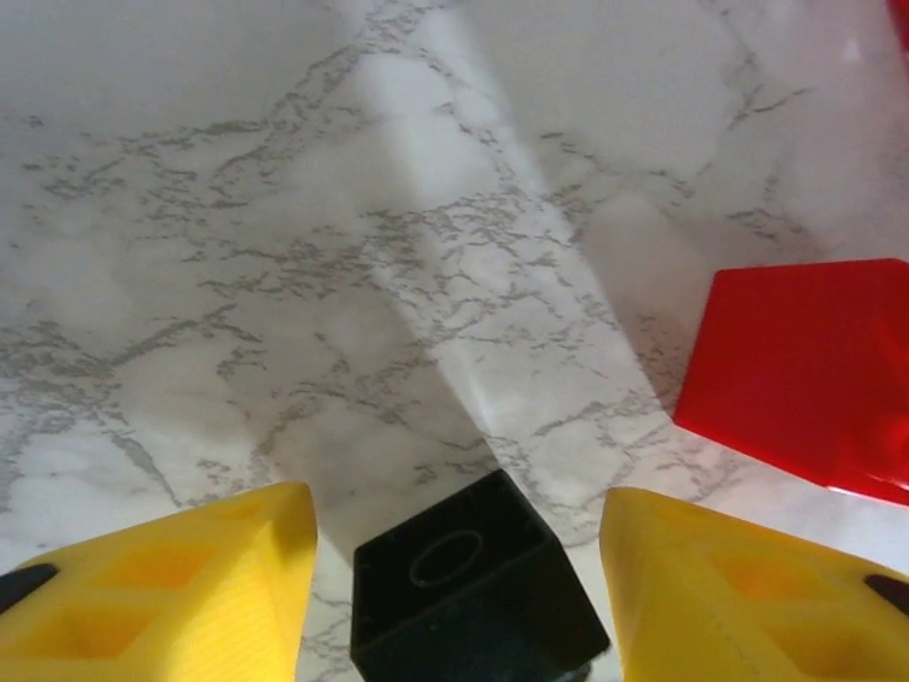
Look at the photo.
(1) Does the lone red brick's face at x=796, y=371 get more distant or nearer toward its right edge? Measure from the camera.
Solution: Nearer
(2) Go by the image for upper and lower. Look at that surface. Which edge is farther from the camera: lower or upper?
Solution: Upper
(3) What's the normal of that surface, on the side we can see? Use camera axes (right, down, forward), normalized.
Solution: x=-0.95, y=-0.25, z=-0.20
